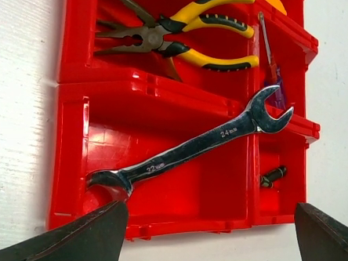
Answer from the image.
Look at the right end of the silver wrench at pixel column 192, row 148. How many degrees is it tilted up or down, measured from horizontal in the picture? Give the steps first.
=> Ends: right column 290, row 102; left column 92, row 195
Result: Up by 25 deg
